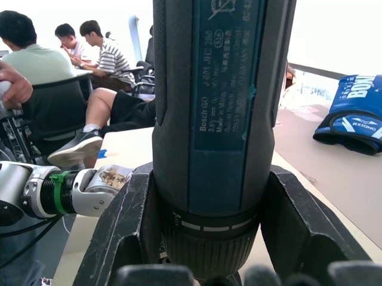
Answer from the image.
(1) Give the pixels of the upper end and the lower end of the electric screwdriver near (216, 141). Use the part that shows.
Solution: (228, 0) and (203, 280)
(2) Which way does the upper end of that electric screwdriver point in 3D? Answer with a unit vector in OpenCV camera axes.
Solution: (0.05, -0.95, -0.32)
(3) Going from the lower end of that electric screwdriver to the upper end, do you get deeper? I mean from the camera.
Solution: no
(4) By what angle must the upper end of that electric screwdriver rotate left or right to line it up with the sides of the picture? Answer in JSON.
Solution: {"turn": "left", "degrees": 5}
